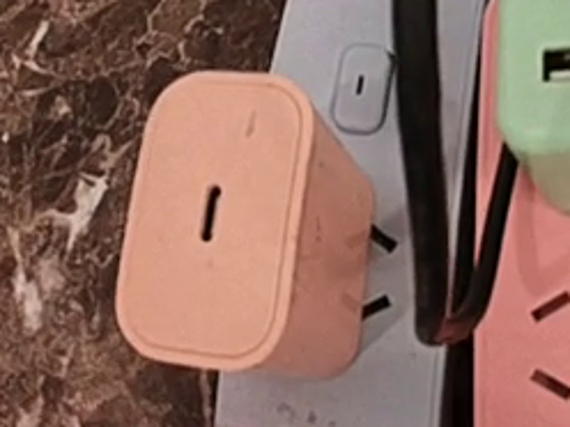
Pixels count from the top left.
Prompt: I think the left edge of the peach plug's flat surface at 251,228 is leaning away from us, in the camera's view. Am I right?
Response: yes

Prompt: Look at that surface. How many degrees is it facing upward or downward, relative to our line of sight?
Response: up by 13 degrees

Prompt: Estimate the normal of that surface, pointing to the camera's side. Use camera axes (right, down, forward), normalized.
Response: [-0.31, -0.23, -0.92]

